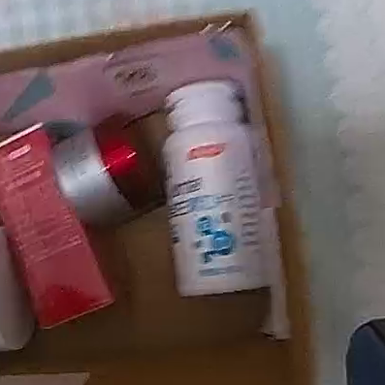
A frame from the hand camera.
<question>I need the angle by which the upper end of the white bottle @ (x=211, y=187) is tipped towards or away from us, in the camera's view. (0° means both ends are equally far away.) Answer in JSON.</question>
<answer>{"direction": "away", "degrees": 12}</answer>
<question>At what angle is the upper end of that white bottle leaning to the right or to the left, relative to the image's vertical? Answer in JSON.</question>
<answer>{"direction": "left", "degrees": 5}</answer>
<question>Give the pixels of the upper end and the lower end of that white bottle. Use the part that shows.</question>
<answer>(x=200, y=81) and (x=220, y=293)</answer>
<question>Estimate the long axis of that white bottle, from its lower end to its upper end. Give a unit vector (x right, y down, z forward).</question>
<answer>x=-0.09, y=-0.98, z=0.20</answer>
